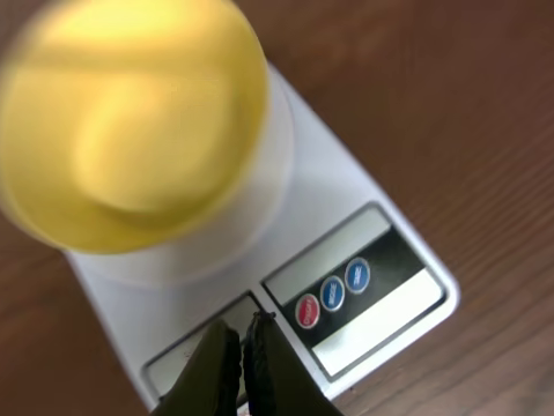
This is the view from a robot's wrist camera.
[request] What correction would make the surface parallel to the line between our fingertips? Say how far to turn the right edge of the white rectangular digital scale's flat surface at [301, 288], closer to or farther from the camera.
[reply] Turn it farther from the camera by 8°
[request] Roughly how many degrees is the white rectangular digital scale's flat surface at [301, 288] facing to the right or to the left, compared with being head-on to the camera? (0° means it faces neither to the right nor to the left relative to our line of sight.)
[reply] 0°
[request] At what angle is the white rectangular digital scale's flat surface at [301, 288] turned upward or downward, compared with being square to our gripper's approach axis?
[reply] Up by 36°
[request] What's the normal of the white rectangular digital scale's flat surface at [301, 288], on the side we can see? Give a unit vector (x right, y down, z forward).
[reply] (-0.06, -0.16, -0.98)
